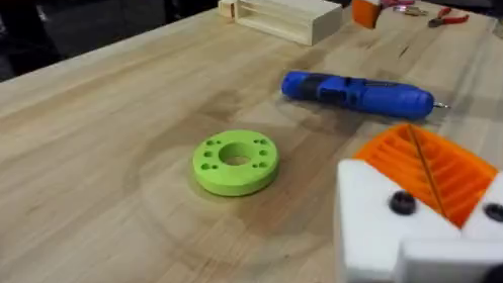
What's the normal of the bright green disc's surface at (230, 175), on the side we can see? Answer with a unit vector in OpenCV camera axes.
x=-0.04, y=-0.77, z=-0.63
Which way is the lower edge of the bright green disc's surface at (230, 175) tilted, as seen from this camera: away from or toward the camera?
toward
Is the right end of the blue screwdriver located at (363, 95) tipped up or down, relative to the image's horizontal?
down
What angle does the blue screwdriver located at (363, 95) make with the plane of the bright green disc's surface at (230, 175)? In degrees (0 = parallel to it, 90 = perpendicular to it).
2°
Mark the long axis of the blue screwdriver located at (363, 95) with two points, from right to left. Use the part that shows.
(448, 108) and (282, 81)
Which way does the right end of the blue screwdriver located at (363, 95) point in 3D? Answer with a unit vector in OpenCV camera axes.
x=0.92, y=0.19, z=-0.35
